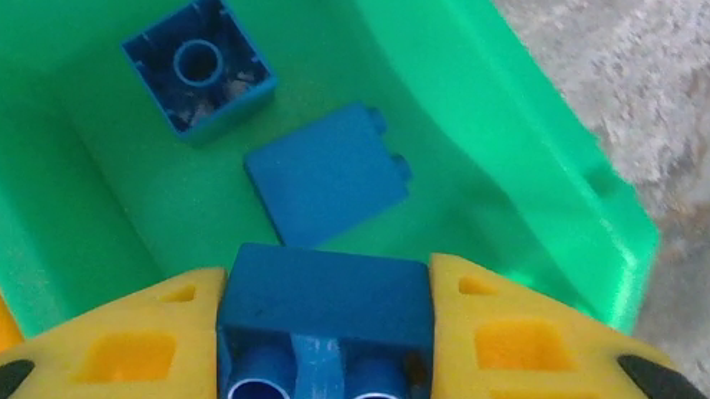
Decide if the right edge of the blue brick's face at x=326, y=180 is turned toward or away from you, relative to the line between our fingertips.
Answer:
away
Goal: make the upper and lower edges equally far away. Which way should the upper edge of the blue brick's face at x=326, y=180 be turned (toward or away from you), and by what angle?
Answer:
0 degrees
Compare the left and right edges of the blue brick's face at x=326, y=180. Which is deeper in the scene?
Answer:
right
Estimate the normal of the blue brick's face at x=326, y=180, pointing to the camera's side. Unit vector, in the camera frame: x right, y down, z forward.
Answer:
x=0.20, y=0.02, z=-0.98
